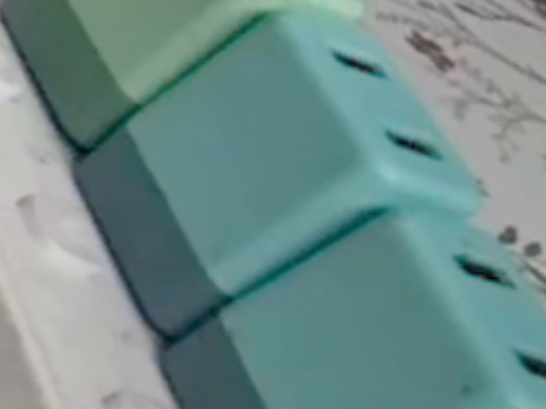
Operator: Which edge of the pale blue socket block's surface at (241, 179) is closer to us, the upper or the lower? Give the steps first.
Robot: Normal (right, down, forward): [-0.59, -0.24, -0.77]
Result: lower
